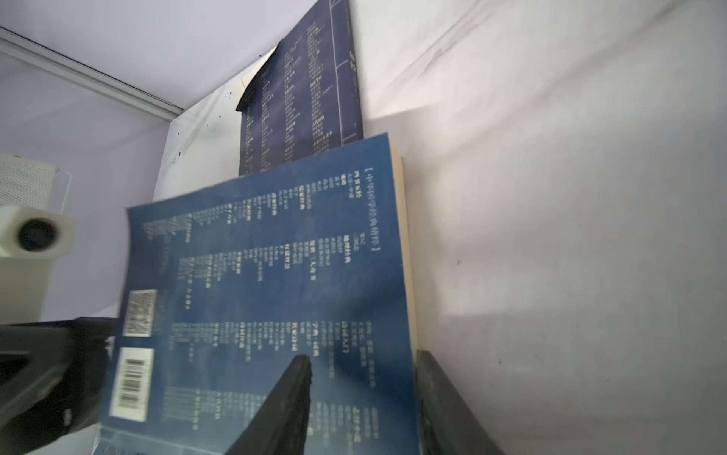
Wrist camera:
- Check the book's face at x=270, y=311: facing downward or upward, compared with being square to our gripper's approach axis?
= Up.
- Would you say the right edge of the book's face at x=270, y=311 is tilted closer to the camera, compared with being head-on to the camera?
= Yes.
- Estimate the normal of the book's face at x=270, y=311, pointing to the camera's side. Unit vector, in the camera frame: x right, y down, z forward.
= (-0.38, -0.18, -0.91)
